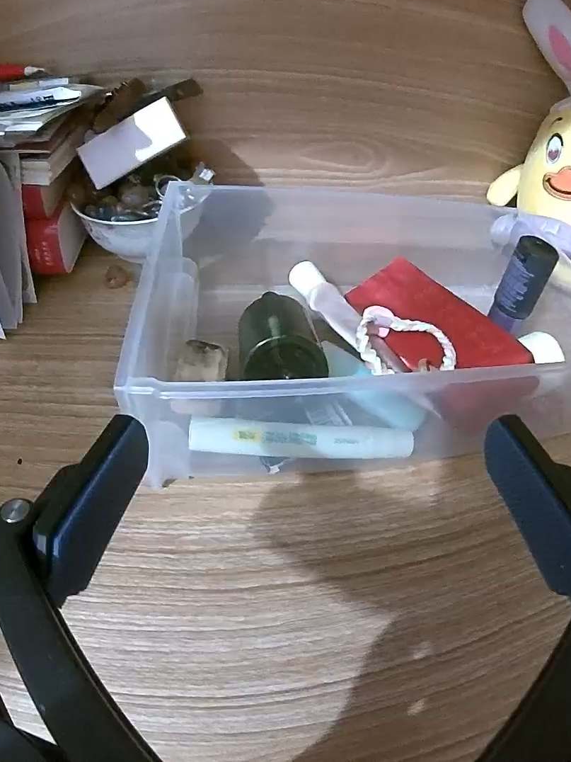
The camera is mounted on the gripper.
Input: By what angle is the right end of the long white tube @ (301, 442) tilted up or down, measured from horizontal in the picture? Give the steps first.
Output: Ends: right (414, 445); left (188, 432)
Result: Down by 3 degrees
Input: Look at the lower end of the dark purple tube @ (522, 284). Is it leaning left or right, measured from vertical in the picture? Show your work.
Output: Ends: lower (500, 327); upper (542, 240)
Result: Left
